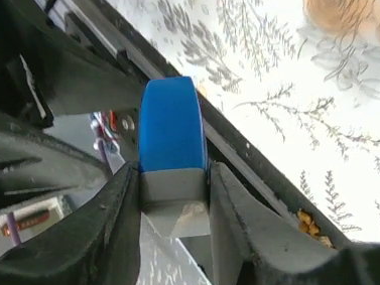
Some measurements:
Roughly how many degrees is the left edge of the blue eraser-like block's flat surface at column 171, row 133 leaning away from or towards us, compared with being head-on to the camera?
Away by 5 degrees.
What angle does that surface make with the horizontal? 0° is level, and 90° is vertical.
74 degrees.
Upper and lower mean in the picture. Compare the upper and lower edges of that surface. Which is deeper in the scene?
Upper.
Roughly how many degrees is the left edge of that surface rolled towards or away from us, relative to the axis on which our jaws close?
Away by 3 degrees.
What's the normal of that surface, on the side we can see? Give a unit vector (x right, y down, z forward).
x=-0.03, y=-0.56, z=-0.83
